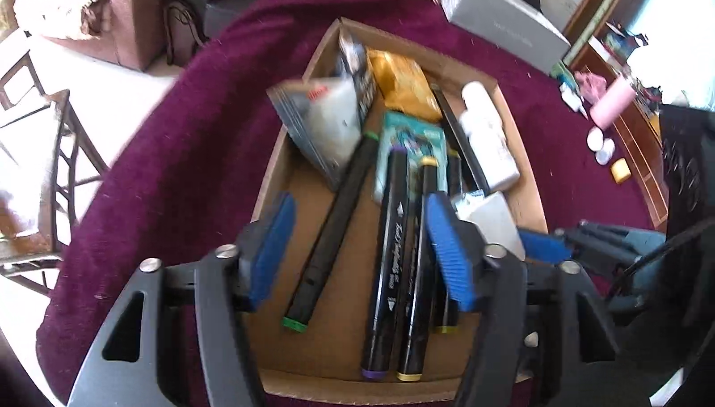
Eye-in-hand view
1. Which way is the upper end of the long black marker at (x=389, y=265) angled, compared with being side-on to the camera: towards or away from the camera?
away
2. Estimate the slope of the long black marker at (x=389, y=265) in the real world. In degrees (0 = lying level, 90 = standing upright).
7°
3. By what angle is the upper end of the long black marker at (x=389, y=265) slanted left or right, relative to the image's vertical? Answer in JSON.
{"direction": "right", "degrees": 7}
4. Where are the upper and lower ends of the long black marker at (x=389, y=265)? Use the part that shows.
(x=400, y=147) and (x=372, y=379)
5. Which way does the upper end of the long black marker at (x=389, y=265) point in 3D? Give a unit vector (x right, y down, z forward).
x=0.14, y=-0.93, z=0.35
